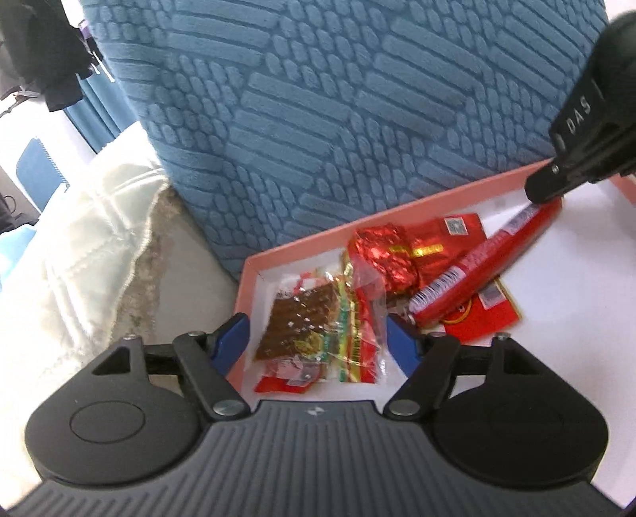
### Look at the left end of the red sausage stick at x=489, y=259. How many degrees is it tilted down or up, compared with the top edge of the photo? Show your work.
Ends: left x=413, y=316; right x=558, y=196
Result: down by 40°

